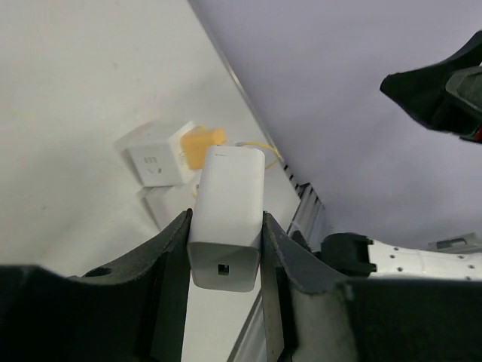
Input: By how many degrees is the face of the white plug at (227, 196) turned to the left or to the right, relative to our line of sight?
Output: To the right by 2 degrees.
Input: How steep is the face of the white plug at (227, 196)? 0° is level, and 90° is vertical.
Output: 48 degrees.
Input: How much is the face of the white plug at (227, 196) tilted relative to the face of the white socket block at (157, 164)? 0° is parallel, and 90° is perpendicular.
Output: 72 degrees.
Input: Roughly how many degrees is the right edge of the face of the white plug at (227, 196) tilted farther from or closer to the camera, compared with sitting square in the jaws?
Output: Farther from the camera by 3 degrees.
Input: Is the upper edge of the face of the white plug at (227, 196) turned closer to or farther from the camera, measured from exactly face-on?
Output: Farther from the camera.
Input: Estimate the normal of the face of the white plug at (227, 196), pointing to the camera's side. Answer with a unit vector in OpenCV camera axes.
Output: [0.06, -0.60, -0.80]
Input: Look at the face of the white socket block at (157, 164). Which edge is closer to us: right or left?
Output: The right edge.
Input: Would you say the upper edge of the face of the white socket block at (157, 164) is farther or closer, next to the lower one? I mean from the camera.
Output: Closer.
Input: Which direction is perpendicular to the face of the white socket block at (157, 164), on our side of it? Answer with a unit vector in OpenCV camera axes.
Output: [-0.34, 0.50, -0.79]
